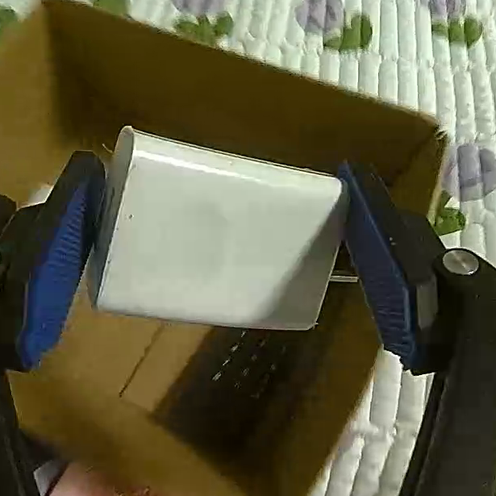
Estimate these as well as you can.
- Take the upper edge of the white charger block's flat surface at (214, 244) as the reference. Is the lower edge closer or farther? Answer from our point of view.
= Farther.
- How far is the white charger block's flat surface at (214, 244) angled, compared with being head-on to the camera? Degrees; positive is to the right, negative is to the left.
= 12
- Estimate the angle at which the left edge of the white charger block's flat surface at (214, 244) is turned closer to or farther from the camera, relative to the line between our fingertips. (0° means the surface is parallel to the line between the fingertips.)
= Closer by 12°.
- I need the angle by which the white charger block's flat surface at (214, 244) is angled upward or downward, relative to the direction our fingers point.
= Up by 15°.
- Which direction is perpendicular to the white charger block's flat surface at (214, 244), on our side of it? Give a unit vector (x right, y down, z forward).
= (0.26, 0.40, -0.88)
